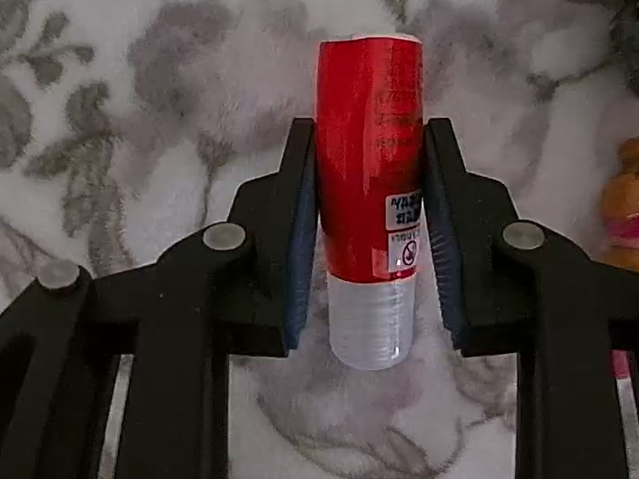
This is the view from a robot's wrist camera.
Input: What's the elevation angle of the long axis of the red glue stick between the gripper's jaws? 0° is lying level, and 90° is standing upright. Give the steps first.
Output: Ends: upper (361, 36); lower (376, 369)
Axis, lower to upper (right, down, forward): [-0.05, -0.94, -0.32]
Up: [0.04, 0.19, -0.98]
Result: 8 deg
